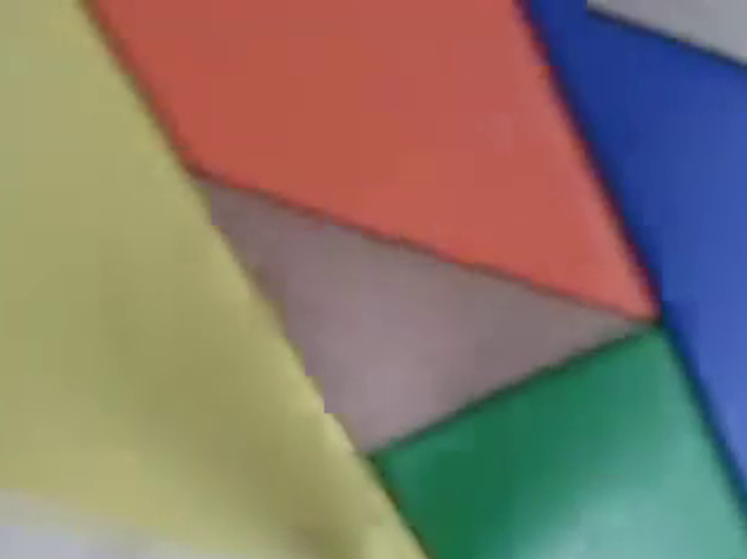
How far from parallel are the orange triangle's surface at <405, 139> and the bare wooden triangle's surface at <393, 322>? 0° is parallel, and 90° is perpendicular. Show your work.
Normal (right, down, forward): x=-0.15, y=0.30, z=-0.94
Other normal: x=-0.14, y=0.26, z=-0.96
Result: 2 degrees
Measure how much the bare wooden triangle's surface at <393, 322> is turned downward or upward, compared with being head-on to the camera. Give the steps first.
Normal (right, down, forward): x=-0.14, y=0.26, z=-0.96
Result: 17 degrees downward
